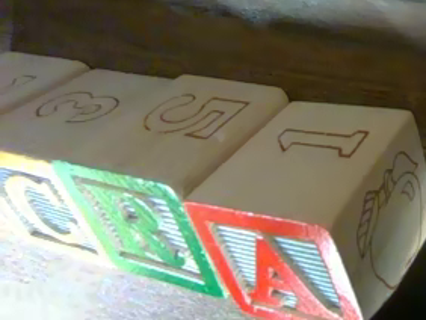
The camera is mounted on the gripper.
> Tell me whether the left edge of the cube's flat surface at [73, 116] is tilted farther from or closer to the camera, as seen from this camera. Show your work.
Normal (right, down, forward): (-0.36, -0.77, -0.52)
Result: Farther
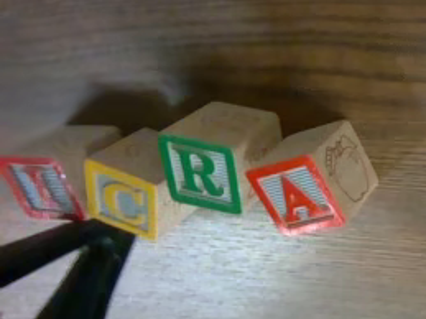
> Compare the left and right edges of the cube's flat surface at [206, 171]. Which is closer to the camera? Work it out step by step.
Normal (right, down, forward): (-0.57, 0.45, -0.68)
Result: Right
